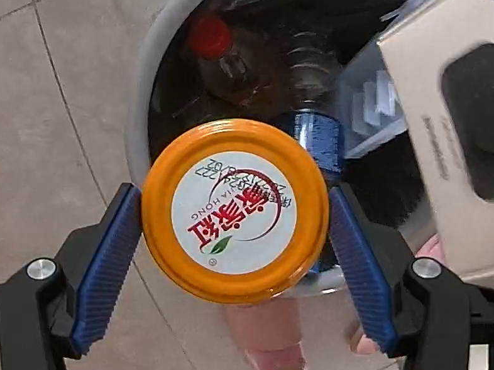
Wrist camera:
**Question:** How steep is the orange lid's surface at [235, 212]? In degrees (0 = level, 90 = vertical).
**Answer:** 19 deg

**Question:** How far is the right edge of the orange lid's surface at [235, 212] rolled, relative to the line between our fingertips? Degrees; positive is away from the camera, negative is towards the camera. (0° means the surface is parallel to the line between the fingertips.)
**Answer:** 1

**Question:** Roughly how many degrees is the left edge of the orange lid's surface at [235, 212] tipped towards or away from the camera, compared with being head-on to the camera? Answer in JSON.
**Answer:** {"direction": "towards", "degrees": 2}

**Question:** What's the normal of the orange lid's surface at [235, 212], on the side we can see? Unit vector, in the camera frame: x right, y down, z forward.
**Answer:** (0.06, 0.01, -1.00)

